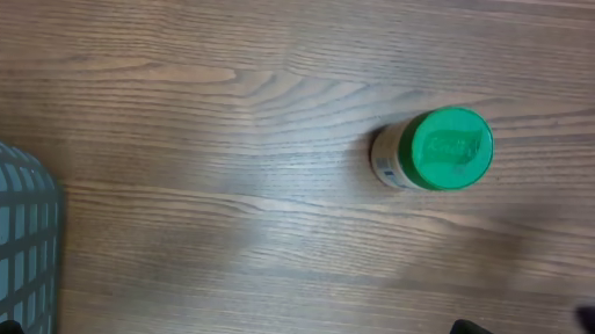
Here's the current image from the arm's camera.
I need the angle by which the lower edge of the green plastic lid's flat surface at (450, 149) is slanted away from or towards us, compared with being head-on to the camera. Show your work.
Normal (right, down, forward): [0.18, 0.00, -0.98]
Result: Towards by 2°
